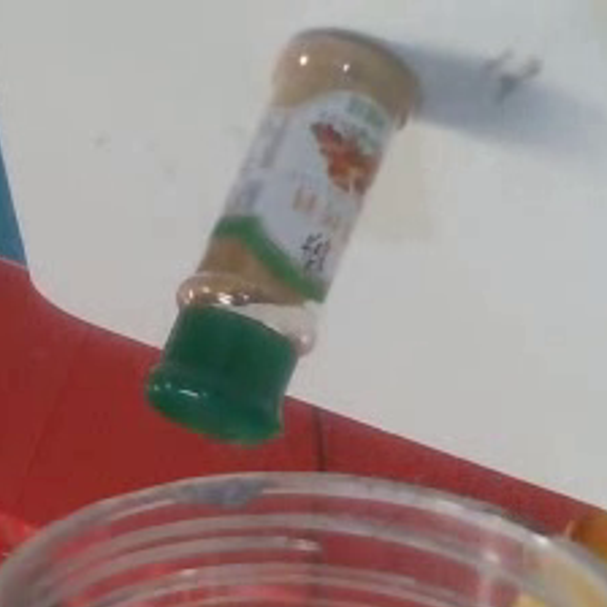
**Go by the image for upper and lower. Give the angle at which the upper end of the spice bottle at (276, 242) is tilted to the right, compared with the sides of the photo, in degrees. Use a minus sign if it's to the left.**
21

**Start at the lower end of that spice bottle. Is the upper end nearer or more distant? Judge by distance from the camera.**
more distant

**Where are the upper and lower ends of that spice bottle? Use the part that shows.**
(356, 36) and (203, 432)

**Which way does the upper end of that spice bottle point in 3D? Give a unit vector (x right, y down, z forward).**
[0.32, -0.89, 0.32]

